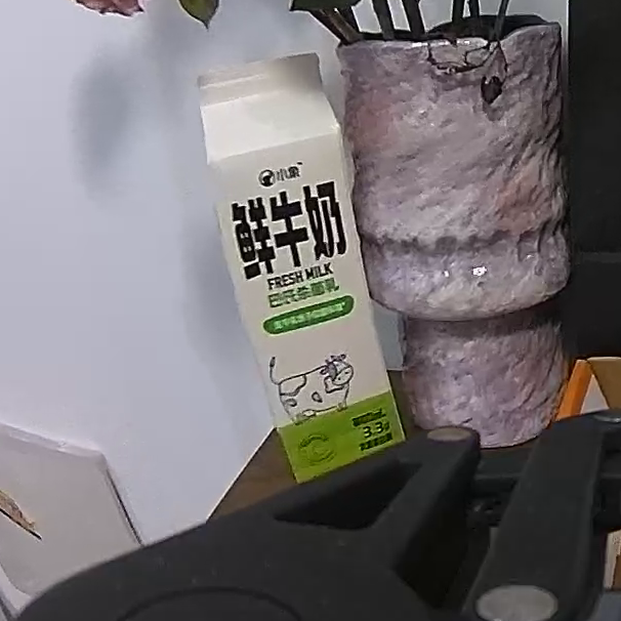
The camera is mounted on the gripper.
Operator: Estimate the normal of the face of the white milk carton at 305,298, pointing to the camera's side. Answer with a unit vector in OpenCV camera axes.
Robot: (0.17, 0.35, -0.92)
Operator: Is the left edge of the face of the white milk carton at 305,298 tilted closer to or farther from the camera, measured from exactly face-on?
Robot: closer
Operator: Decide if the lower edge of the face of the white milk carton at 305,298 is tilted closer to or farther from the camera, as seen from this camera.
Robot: farther
